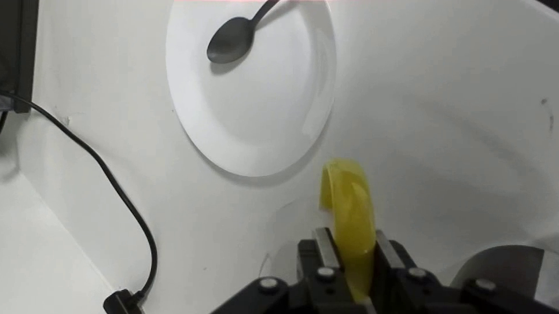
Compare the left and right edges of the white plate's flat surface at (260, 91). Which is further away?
left
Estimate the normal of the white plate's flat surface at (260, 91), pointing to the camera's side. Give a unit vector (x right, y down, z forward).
x=-0.56, y=0.18, z=-0.81
